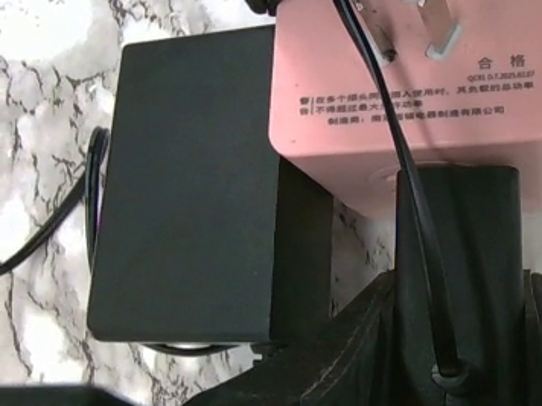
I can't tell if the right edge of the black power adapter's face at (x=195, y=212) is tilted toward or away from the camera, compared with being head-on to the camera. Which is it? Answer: Toward
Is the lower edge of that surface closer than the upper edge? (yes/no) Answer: Yes
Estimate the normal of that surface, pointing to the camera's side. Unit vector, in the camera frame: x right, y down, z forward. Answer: (-0.46, -0.23, -0.86)
